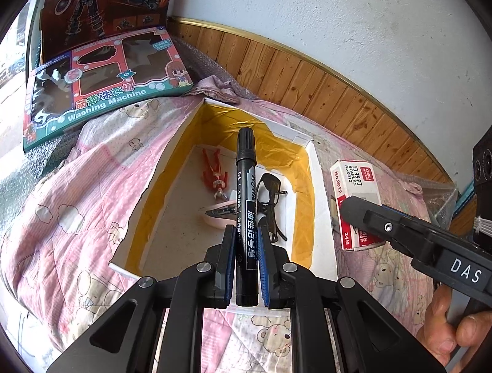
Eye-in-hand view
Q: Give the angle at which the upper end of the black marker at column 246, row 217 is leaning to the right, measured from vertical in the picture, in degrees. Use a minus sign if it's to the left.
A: 0
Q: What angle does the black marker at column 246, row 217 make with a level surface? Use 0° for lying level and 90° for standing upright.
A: 12 degrees.
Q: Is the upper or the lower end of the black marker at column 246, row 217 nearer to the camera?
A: Lower.
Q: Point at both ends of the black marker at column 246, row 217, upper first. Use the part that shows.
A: column 246, row 127 and column 247, row 306
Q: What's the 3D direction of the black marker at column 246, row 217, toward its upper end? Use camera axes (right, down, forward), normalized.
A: x=0.00, y=-0.90, z=0.44
